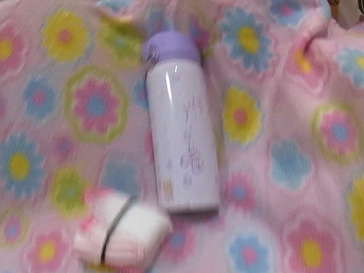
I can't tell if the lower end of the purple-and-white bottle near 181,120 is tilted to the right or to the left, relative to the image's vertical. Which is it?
Right
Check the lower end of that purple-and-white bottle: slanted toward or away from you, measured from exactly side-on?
Toward
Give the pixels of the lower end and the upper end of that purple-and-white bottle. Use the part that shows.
191,211 and 165,31
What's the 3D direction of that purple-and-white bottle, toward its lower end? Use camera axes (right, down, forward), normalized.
x=0.11, y=0.96, z=-0.26
